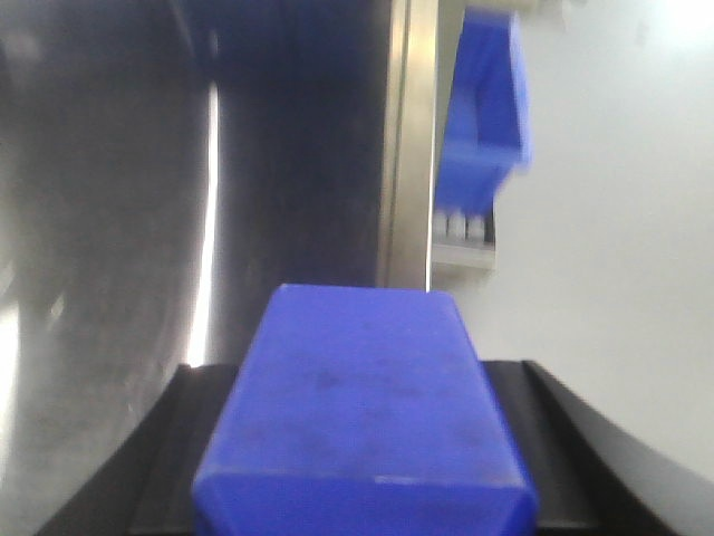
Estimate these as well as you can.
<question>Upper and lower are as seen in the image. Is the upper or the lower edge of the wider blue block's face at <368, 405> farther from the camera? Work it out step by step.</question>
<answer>Normal (right, down, forward): x=0.00, y=-0.93, z=-0.37
Result: the upper edge</answer>
